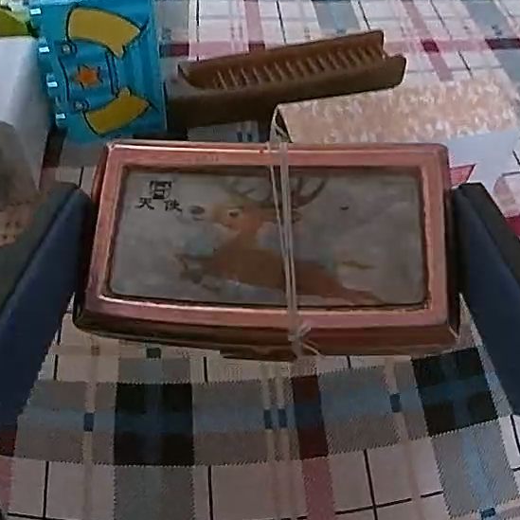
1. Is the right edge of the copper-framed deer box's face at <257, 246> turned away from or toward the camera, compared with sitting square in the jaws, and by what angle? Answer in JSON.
{"direction": "toward", "degrees": 5}
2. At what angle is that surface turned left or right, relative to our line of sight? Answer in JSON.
{"direction": "left", "degrees": 6}
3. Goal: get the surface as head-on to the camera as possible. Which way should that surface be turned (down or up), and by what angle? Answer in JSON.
{"turn": "down", "degrees": 17}
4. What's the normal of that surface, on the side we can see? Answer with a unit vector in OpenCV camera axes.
[-0.09, -0.26, -0.96]
